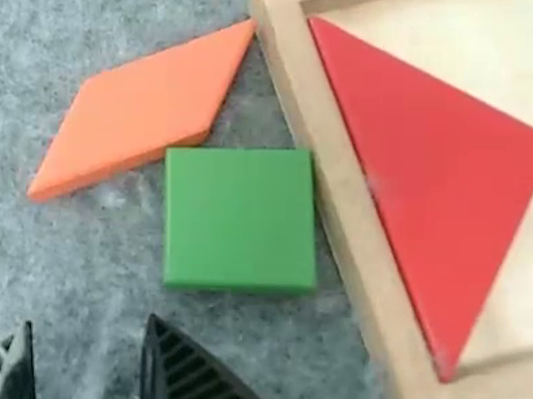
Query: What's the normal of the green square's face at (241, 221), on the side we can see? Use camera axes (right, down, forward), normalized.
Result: (0.26, -0.35, -0.90)
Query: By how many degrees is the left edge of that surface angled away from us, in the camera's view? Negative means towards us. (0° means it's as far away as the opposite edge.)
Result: -14
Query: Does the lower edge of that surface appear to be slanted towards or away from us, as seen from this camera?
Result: Towards.
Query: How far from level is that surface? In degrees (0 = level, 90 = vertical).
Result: 3 deg.
